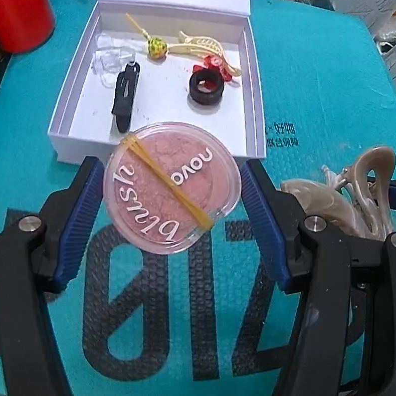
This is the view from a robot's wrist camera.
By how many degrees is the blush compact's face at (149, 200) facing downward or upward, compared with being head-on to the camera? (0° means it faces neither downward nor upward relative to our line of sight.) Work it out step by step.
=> Normal (right, down, forward): x=0.26, y=-0.12, z=-0.96
Result: 6 degrees upward
